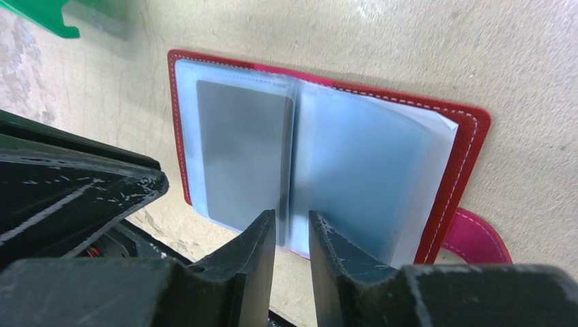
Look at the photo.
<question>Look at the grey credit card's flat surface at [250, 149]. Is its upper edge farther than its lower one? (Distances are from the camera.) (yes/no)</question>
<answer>No.</answer>
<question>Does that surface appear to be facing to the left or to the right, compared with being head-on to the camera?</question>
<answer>To the left.</answer>
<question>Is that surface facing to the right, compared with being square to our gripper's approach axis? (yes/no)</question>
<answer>No.</answer>
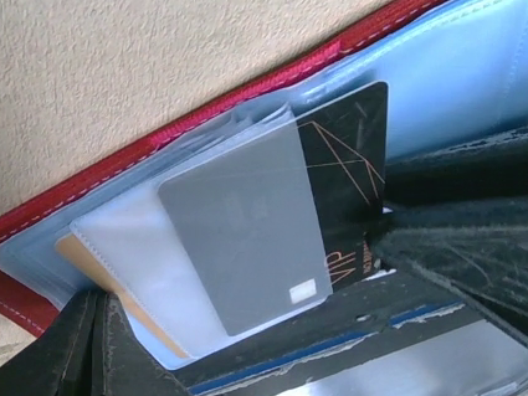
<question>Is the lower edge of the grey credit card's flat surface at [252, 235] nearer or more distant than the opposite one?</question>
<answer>More distant.</answer>
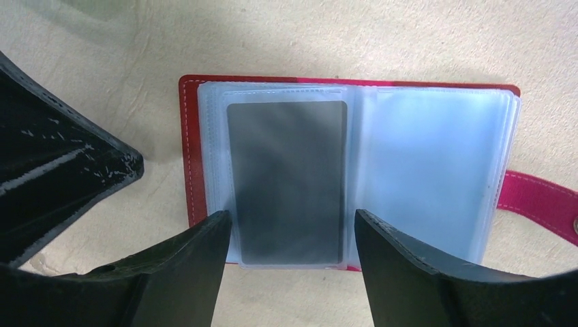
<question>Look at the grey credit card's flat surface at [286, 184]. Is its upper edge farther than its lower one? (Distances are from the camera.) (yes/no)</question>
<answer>No.</answer>
